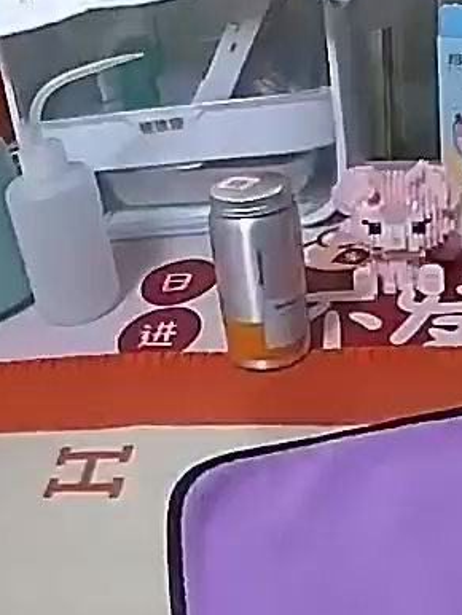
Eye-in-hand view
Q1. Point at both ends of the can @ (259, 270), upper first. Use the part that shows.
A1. (252, 172) and (268, 369)

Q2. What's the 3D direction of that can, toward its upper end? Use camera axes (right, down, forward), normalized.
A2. x=-0.10, y=-0.92, z=-0.39

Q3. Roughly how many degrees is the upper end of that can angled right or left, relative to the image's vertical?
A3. 5 degrees left

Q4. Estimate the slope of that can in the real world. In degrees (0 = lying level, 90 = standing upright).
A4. 81 degrees

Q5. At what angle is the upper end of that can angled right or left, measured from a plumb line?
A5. 3 degrees right

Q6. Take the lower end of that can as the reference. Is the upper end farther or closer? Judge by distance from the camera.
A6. Closer

